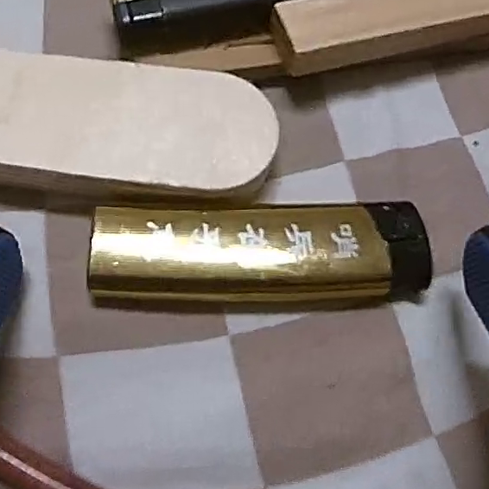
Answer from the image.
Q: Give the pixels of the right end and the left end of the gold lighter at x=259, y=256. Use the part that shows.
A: x=430, y=241 and x=87, y=258
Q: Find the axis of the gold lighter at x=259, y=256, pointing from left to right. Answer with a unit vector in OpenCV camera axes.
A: (0.99, -0.04, 0.11)
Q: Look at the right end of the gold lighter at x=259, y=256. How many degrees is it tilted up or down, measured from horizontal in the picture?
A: 3° up
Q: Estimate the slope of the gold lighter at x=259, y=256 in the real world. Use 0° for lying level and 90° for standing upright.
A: 1°
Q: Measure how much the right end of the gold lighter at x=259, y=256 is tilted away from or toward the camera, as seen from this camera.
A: 9° away from the camera
